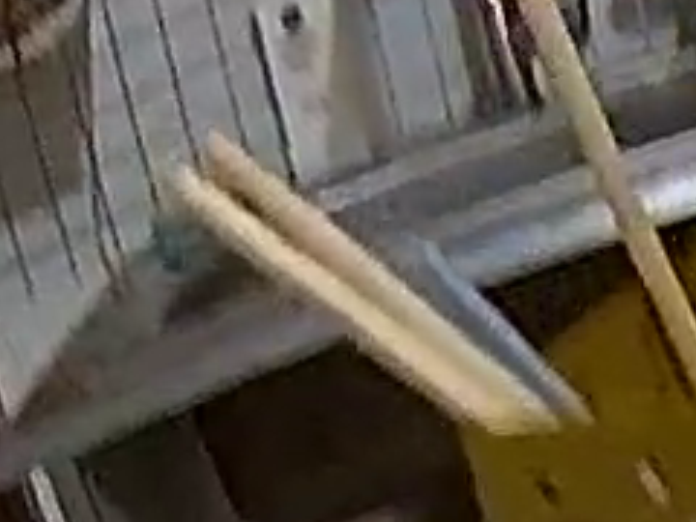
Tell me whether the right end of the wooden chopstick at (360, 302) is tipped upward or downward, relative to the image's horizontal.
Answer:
Downward.
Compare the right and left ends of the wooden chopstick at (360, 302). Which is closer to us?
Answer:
The left end.
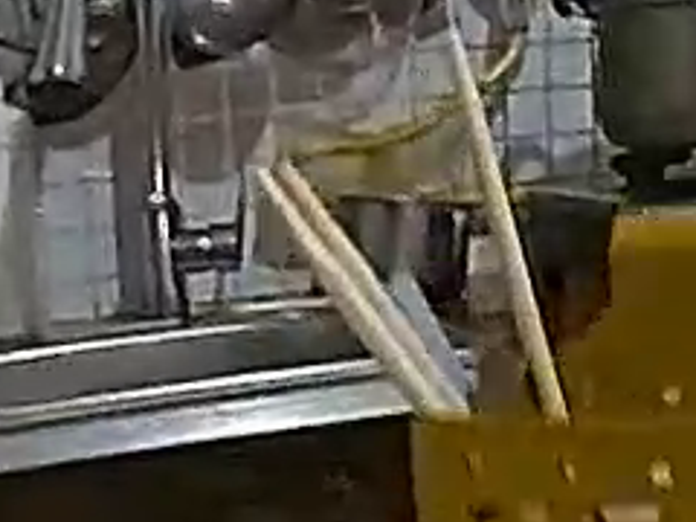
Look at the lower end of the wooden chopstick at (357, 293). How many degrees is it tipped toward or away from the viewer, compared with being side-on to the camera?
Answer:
Away from the viewer by 13 degrees.
